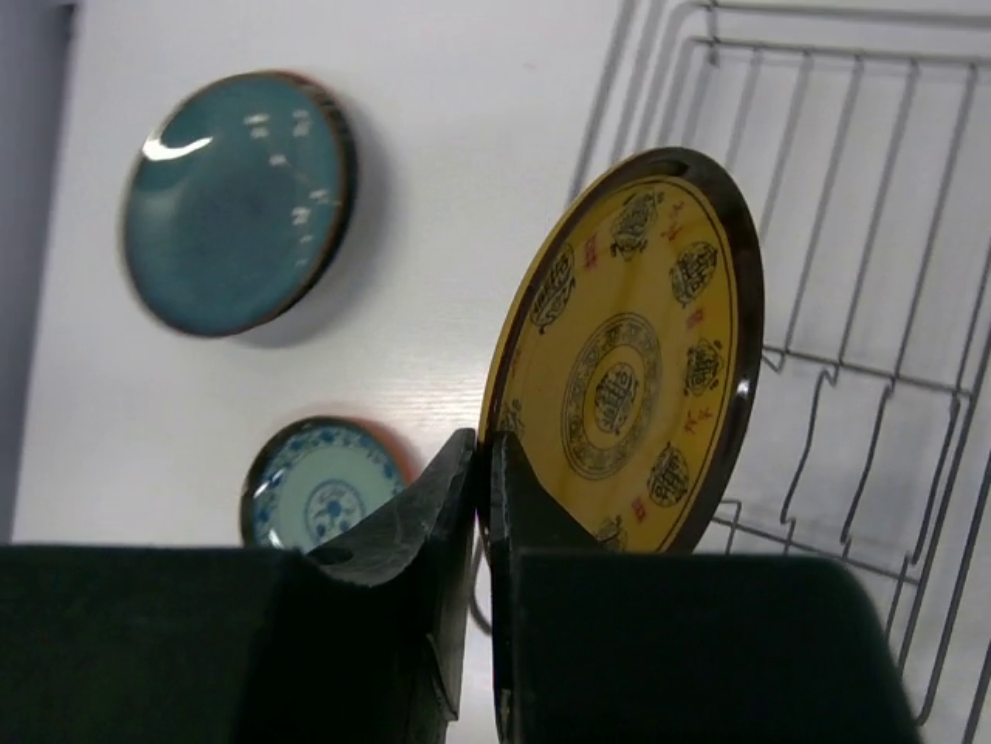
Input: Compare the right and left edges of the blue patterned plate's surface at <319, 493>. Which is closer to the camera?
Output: The right edge
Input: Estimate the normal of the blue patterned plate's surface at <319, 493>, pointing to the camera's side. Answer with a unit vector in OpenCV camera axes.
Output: (-0.32, -0.06, -0.95)
